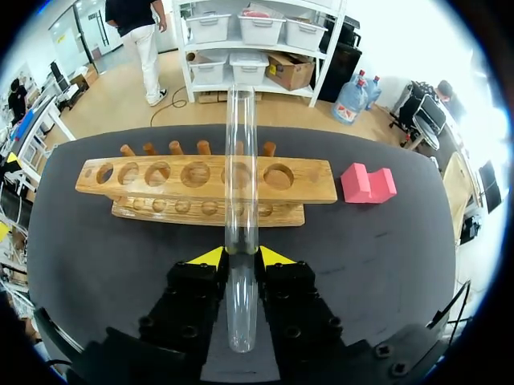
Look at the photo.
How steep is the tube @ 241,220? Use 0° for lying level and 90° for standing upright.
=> 18 degrees.
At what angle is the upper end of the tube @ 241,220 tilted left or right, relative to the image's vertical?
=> 0 degrees.
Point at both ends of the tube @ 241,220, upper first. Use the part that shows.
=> 242,85 and 243,352
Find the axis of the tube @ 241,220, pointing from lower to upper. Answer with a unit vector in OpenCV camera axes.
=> (-0.01, -1.00, 0.09)
